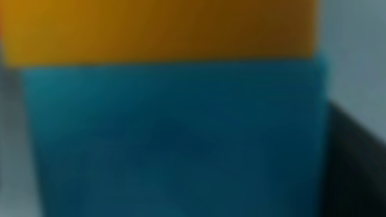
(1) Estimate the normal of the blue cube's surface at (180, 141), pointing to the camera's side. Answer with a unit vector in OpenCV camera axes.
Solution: x=0.11, y=0.60, z=-0.79
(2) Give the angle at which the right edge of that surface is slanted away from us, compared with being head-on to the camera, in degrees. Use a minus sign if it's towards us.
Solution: 7
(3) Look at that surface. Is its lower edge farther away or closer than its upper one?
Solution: Farther away.
